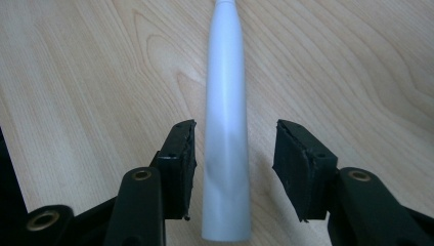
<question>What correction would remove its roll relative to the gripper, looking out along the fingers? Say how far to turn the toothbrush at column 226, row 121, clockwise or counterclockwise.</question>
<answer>turn it CCW by 1°</answer>
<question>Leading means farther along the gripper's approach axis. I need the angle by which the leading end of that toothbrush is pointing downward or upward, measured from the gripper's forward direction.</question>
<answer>up by 55°</answer>
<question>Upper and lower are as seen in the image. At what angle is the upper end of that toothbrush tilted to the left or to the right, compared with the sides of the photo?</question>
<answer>0°</answer>
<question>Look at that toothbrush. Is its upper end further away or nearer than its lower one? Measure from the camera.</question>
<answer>further away</answer>
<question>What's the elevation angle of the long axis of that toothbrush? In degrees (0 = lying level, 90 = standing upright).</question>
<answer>1°</answer>
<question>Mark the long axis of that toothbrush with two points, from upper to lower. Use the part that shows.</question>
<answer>column 226, row 0 and column 225, row 241</answer>
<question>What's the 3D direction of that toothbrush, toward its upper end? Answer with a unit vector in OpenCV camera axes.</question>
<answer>x=0.02, y=-0.96, z=0.29</answer>
